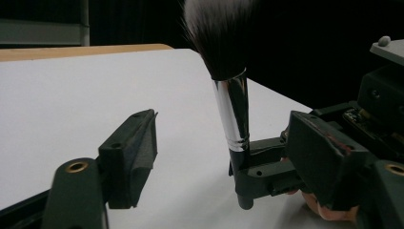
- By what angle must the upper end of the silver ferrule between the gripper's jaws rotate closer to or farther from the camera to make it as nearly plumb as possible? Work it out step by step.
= Ends: upper (228, 73); lower (239, 151)
Axis, lower to upper (right, down, forward): [-0.20, -0.77, -0.60]
Up: [0.27, -0.82, -0.51]
Result: Turn it 16 degrees farther from the camera
